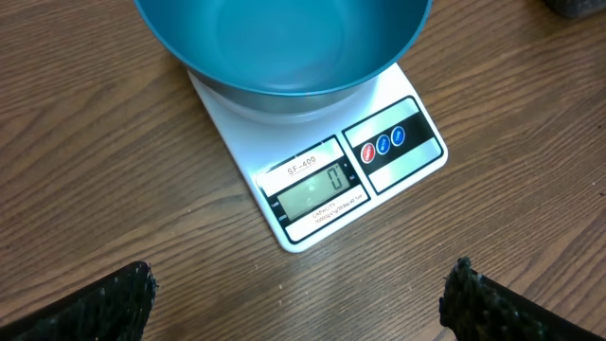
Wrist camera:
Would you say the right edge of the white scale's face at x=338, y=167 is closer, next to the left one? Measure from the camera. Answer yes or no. No
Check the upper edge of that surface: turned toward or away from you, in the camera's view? Away
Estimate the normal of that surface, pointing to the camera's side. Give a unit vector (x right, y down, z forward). [0.15, -0.13, -0.98]
